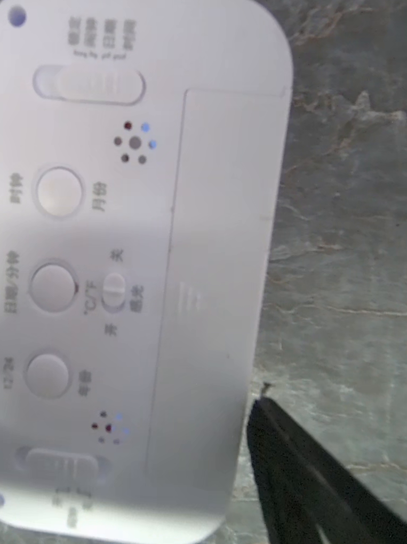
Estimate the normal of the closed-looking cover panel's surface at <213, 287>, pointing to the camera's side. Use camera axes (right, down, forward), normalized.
x=0.22, y=0.25, z=-0.94

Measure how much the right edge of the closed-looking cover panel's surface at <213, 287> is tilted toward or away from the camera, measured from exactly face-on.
15° away.

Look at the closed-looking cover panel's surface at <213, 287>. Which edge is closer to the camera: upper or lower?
Upper.

